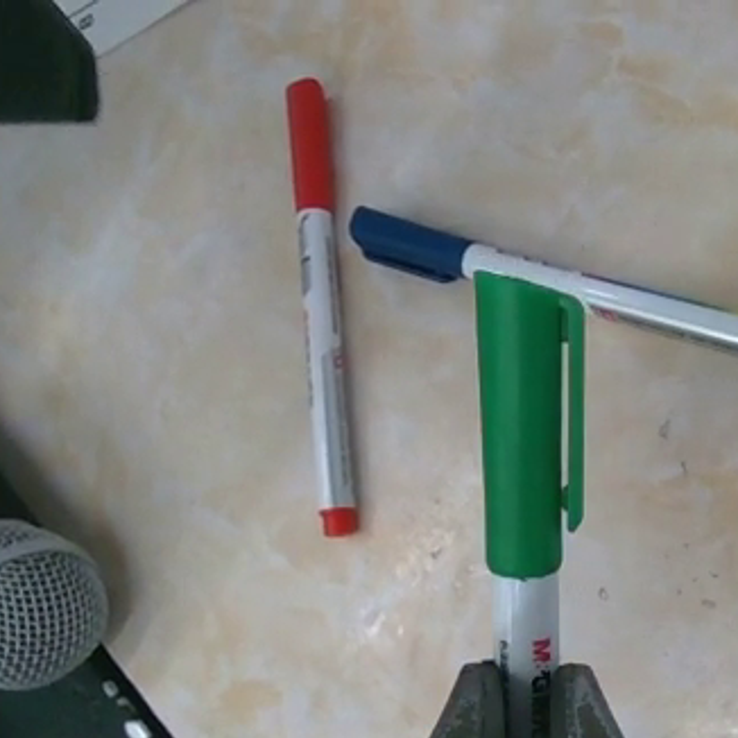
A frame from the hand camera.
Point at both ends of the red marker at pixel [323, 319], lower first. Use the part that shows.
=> [339, 535] and [305, 80]
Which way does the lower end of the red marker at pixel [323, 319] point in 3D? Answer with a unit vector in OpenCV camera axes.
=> (0.06, 0.95, -0.30)
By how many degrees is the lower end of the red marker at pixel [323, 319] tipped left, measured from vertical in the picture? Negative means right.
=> -4
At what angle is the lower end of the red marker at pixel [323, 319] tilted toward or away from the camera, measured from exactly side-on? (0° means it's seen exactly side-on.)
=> 21° toward.
